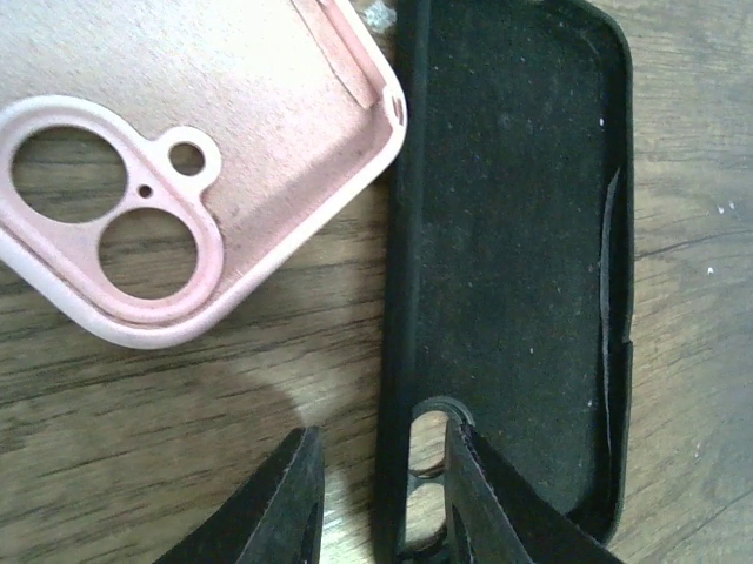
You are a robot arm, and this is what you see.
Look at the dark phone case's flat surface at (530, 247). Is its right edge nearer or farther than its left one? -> farther
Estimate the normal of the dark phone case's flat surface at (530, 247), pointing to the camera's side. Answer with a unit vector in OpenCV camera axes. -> x=0.46, y=-0.01, z=-0.89
